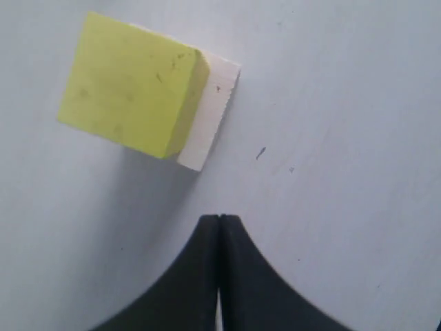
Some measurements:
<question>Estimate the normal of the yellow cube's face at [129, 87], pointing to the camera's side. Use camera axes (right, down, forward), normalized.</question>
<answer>x=-0.04, y=0.15, z=-0.99</answer>
